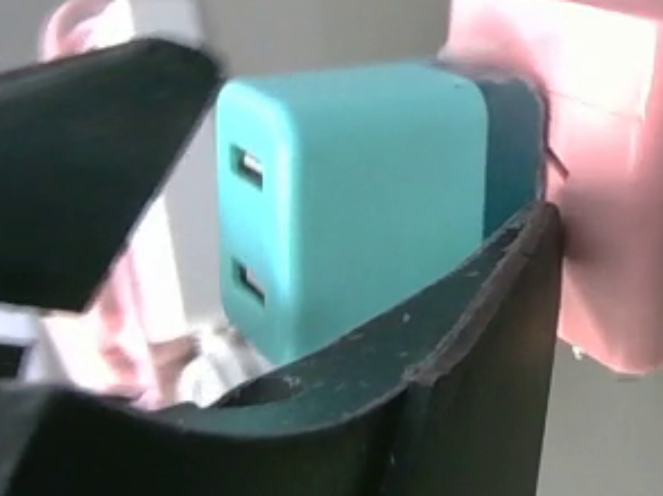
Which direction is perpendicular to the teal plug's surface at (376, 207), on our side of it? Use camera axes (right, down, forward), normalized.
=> (0.30, 0.31, -0.90)
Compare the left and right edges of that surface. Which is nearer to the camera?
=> the left edge
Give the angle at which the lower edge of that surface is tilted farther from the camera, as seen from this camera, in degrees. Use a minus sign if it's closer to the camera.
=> 17
